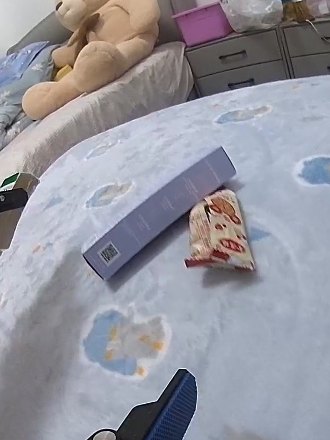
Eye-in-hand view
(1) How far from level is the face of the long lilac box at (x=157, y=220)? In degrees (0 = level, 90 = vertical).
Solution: 71°
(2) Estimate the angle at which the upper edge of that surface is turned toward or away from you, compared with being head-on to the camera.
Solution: 4° toward
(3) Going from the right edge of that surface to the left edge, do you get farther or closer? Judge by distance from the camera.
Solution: closer
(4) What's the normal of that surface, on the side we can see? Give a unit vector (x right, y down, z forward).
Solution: (0.23, 0.07, -0.97)
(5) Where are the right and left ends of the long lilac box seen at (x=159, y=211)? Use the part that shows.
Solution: (x=230, y=158) and (x=92, y=270)
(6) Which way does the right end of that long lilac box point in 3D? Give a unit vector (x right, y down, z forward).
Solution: (0.77, -0.62, 0.13)
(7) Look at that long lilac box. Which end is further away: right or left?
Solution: right
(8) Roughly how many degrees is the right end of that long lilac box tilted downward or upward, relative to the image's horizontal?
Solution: 39° up
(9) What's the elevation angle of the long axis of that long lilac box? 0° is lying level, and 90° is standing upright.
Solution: 2°
